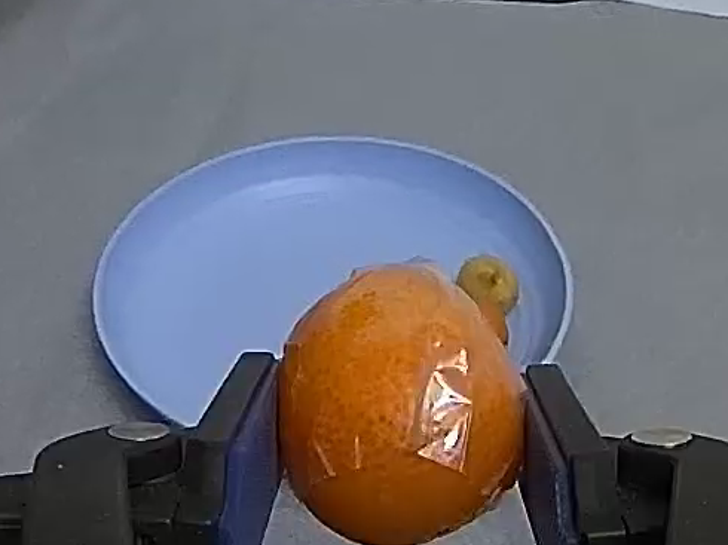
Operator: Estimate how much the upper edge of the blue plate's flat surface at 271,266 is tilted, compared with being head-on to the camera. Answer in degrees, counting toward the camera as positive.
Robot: -46
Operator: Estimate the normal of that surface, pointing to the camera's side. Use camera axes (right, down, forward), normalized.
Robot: x=-0.03, y=-0.72, z=-0.70
